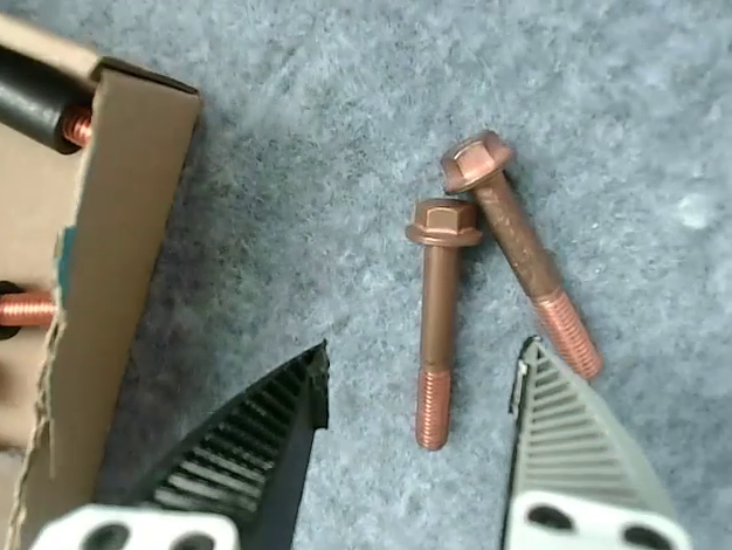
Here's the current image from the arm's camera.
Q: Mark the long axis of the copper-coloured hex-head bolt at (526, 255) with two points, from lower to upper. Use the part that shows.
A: (594, 375) and (462, 141)
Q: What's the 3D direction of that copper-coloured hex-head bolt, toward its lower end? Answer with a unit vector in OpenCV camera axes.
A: (0.54, 0.80, 0.28)
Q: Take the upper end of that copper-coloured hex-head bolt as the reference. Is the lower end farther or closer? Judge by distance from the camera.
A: Farther.
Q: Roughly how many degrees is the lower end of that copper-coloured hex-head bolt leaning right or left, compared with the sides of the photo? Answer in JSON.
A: {"direction": "right", "degrees": 29}
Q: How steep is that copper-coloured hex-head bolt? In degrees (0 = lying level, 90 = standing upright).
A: 7 degrees.
